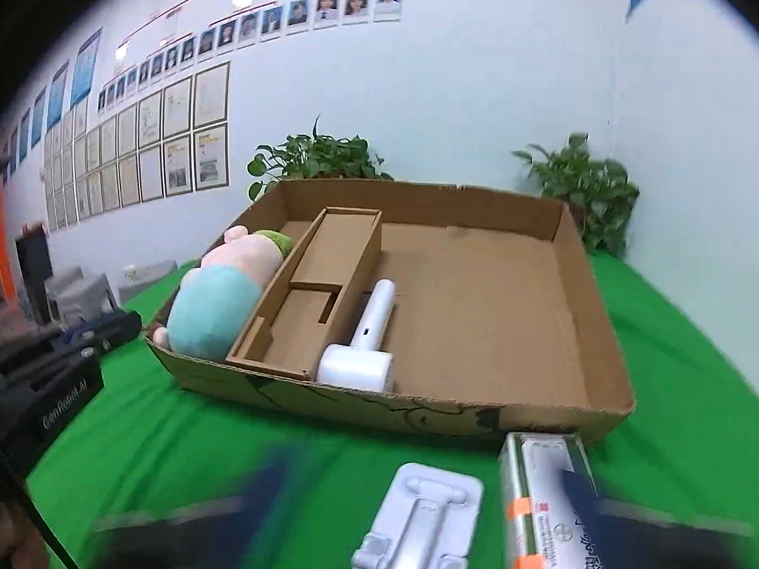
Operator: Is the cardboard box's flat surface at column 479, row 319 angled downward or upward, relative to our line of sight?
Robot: up
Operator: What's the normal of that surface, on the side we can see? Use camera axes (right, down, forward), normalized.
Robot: (-0.07, -0.77, -0.64)
